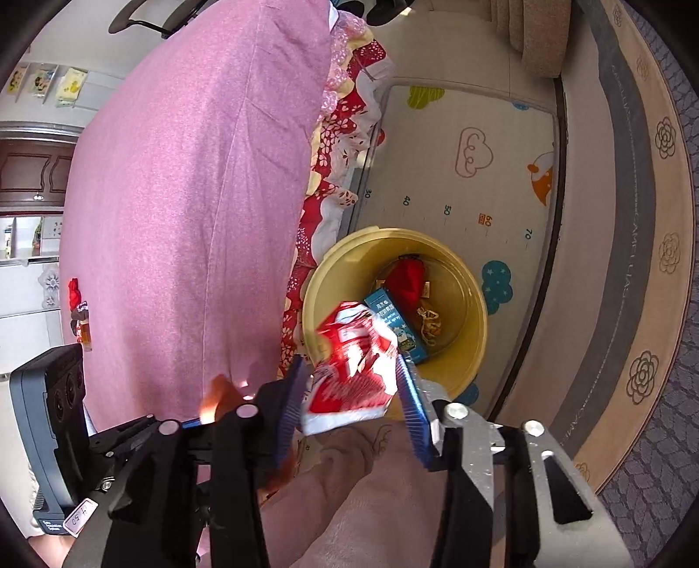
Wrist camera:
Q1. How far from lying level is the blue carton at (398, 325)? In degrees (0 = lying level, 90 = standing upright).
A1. 8 deg

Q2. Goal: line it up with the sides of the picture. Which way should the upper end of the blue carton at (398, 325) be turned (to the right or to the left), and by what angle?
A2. turn it to the right by 37 deg

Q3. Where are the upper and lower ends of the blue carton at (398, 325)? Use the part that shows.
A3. (373, 292) and (423, 359)

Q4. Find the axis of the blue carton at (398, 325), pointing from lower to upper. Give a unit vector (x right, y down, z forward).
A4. [-0.60, -0.79, 0.08]

